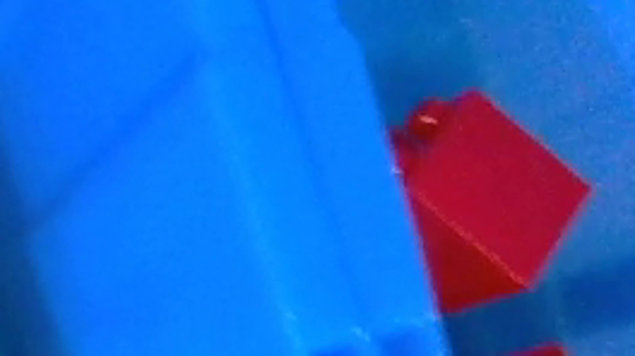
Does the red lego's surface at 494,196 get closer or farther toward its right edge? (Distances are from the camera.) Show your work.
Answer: Normal (right, down, forward): x=0.53, y=-0.32, z=-0.78
Result: farther
